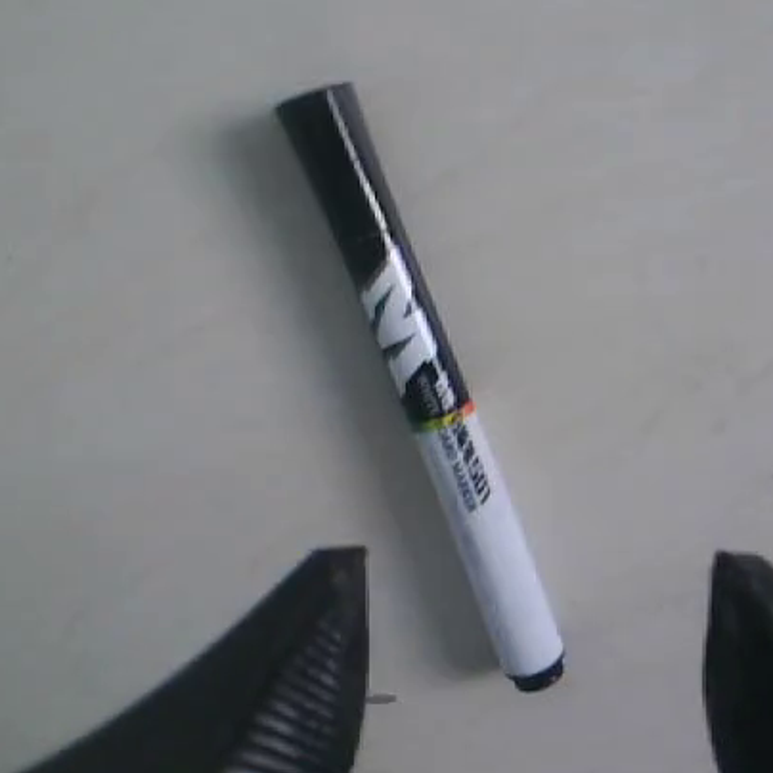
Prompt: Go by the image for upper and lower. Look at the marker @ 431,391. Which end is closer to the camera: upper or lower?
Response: Upper

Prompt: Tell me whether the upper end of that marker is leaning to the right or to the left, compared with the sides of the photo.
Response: Left

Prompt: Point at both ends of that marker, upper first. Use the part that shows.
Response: 314,90 and 545,687

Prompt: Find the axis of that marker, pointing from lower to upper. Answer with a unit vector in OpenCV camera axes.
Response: [-0.36, -0.91, -0.18]

